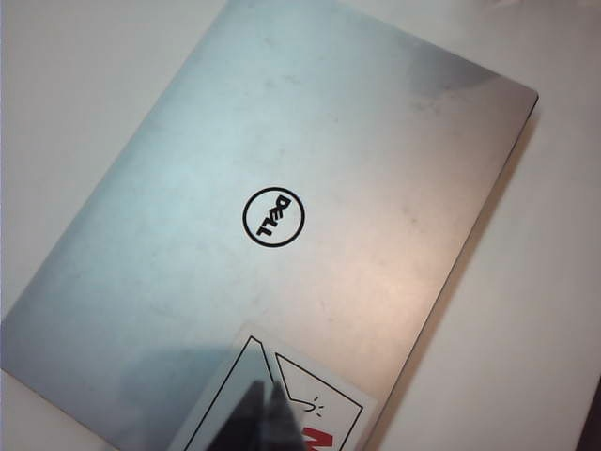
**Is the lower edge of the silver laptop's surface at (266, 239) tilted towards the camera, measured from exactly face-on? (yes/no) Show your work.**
Normal (right, down, forward): [-0.05, -0.24, -0.97]
Result: yes

